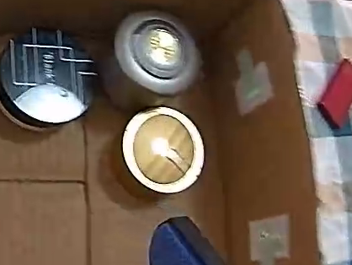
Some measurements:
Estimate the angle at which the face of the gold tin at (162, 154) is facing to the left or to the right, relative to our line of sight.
To the right by 21 deg.
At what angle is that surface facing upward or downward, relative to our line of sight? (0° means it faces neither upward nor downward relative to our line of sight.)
Upward by 12 deg.
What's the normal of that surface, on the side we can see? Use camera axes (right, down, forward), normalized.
[0.38, -0.24, -0.90]
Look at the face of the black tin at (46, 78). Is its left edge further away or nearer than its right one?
Nearer.
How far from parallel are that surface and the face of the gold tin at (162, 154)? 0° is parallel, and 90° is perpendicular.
6 deg.
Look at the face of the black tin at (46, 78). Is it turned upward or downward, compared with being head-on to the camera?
Upward.
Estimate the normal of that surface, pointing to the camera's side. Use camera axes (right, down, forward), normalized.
[0.46, -0.25, -0.85]
